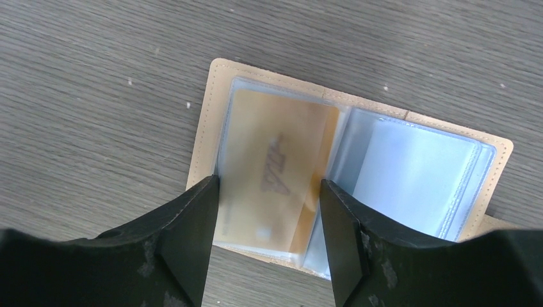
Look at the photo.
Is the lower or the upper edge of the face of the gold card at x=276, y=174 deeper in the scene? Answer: The lower edge.
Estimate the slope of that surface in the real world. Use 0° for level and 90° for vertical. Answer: 1 degree.
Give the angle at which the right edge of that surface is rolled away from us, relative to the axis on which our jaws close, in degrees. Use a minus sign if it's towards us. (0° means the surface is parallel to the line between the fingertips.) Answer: -4
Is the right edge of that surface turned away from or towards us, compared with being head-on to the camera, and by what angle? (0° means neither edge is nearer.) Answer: 4 degrees towards us.
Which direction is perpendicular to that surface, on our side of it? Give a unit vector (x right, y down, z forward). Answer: [-0.08, 0.20, -0.98]
